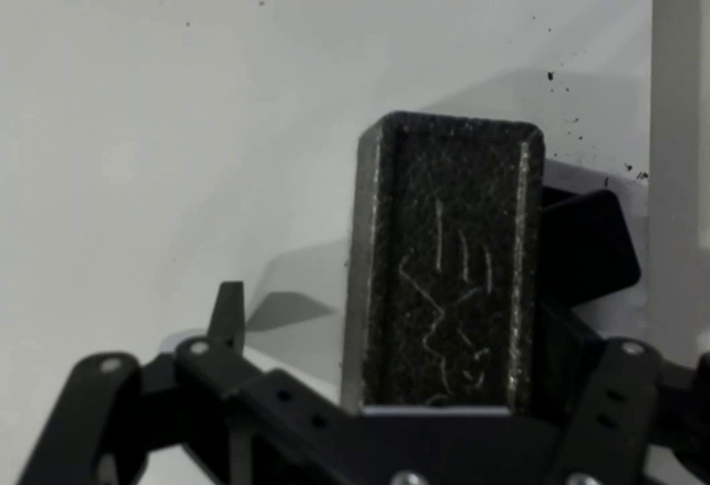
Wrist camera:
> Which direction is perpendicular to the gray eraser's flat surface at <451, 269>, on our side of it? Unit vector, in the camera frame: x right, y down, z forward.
[0.22, -0.03, -0.98]
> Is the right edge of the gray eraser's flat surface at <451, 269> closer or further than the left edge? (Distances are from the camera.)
Further
